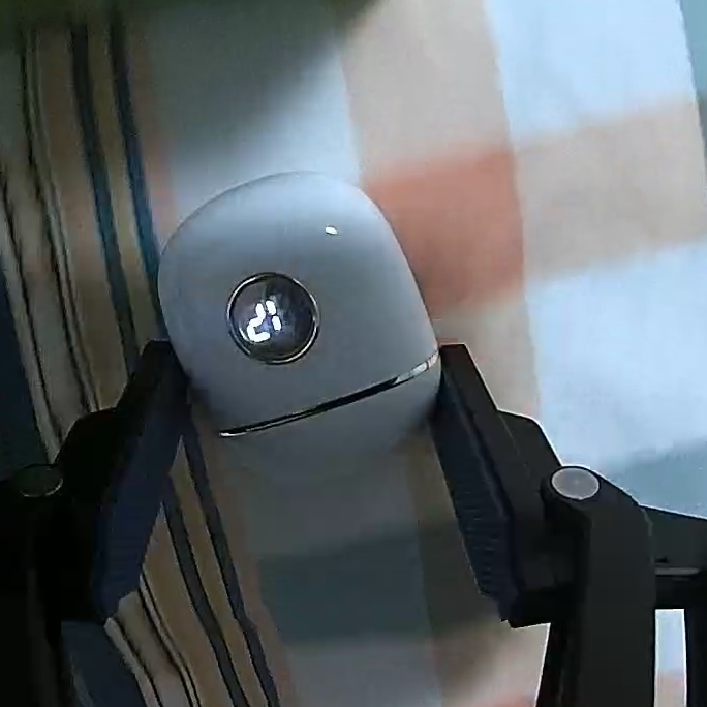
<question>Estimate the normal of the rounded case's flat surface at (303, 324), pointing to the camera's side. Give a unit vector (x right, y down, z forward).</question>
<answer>(0.03, 0.29, -0.96)</answer>
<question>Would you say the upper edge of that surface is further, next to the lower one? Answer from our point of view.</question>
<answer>No.</answer>
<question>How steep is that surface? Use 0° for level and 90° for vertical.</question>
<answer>1°.</answer>
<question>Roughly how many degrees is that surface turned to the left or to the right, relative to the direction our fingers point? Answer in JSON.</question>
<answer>{"direction": "left", "degrees": 3}</answer>
